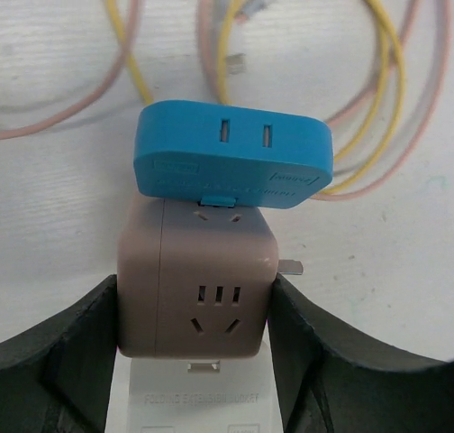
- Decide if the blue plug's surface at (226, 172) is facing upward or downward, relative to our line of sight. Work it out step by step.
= Normal (right, down, forward): [-0.05, 0.95, -0.30]
Result: Down.
